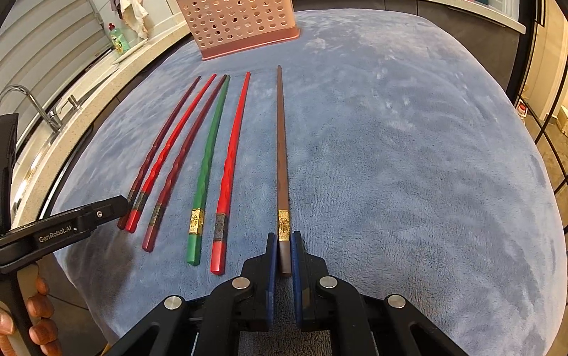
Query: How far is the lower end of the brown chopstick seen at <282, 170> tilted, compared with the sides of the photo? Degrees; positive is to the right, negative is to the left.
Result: 2
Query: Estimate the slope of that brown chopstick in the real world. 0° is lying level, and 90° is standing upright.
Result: 1 degree
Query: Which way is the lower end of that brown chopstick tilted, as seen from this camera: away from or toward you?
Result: toward
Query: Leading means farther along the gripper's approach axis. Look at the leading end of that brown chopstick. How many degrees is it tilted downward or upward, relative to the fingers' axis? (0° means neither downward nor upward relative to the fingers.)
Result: 40 degrees up
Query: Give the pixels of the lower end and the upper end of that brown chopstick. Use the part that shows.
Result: <285, 276> and <279, 65>
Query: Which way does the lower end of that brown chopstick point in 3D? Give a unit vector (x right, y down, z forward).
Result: [0.03, 0.80, -0.61]
